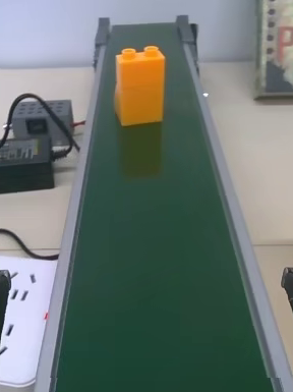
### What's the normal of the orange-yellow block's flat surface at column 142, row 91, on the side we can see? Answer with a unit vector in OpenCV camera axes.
x=0.19, y=0.58, z=-0.79

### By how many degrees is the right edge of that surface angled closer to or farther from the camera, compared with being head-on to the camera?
Farther from the camera by 12 degrees.

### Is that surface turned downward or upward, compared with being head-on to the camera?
Downward.

